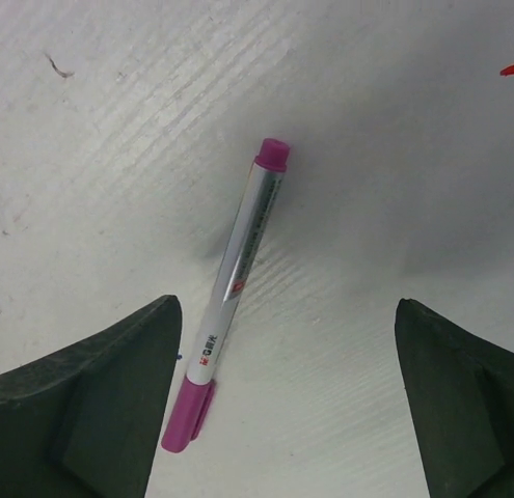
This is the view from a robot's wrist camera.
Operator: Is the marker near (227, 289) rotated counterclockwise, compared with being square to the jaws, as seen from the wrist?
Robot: no
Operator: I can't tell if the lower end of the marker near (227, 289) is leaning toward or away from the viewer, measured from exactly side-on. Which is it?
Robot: away
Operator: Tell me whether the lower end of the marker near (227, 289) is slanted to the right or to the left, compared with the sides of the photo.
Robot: left
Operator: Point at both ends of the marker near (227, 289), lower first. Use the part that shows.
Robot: (175, 452) and (276, 139)
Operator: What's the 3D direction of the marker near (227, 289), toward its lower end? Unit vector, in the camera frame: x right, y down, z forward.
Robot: x=-0.28, y=0.83, z=0.47
